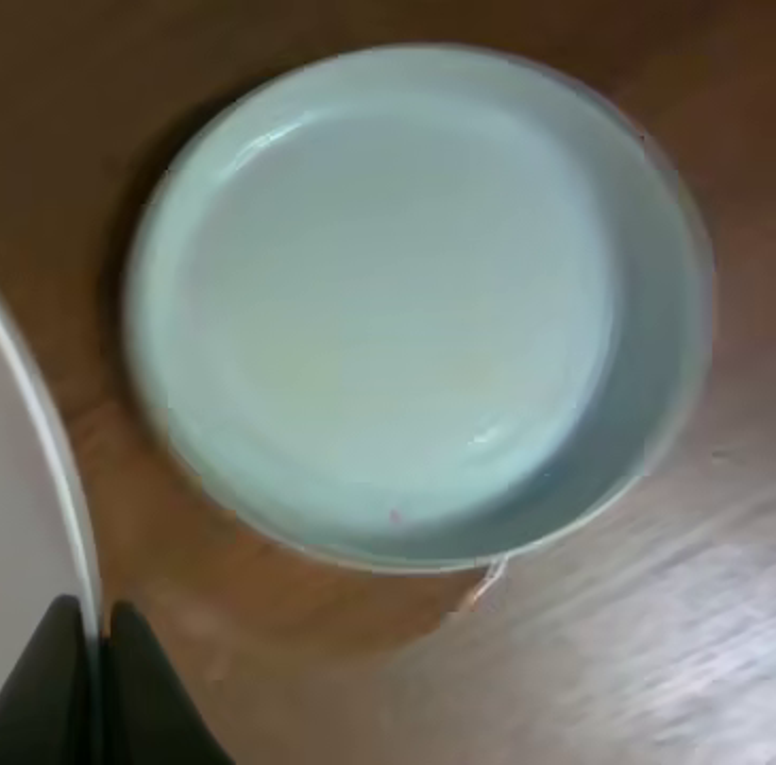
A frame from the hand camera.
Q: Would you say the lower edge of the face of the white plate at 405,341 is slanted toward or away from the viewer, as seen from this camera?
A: toward the viewer
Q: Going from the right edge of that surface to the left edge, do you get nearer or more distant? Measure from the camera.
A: nearer
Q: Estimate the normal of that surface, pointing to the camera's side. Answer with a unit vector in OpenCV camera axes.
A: x=0.24, y=-0.09, z=-0.97
